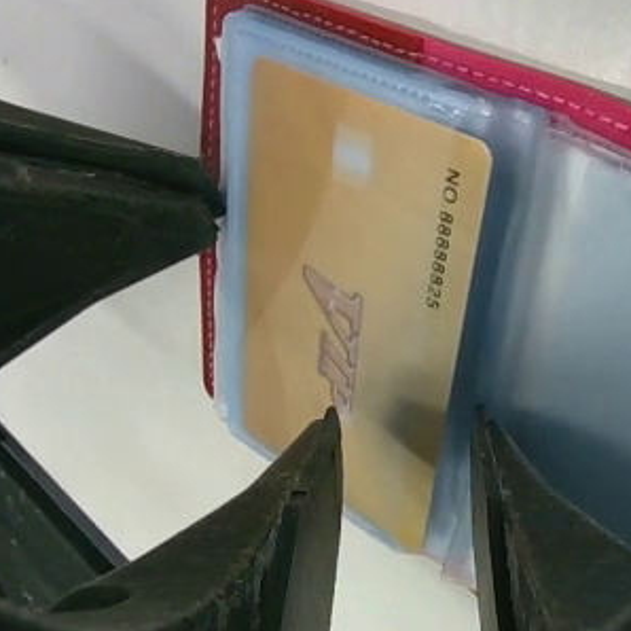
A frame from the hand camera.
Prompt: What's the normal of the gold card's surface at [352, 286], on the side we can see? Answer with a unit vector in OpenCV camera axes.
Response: (-0.73, 0.30, -0.62)

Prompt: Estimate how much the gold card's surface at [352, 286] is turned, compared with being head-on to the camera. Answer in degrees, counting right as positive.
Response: -47

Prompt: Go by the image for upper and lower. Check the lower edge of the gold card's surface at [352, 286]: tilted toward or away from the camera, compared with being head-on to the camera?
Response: Away from the camera

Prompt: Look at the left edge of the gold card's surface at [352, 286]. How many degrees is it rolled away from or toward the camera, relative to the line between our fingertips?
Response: Away from the camera by 39 degrees

